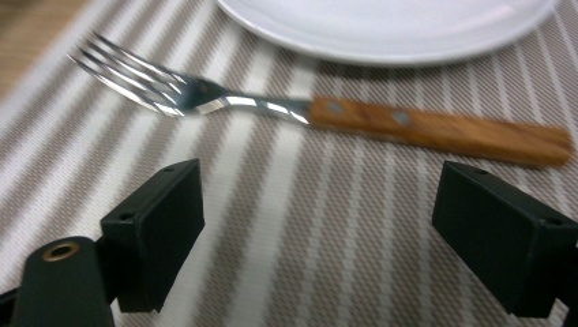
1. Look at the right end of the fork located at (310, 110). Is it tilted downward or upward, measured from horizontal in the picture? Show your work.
Ends: right (571, 153); left (68, 72)
Result: downward
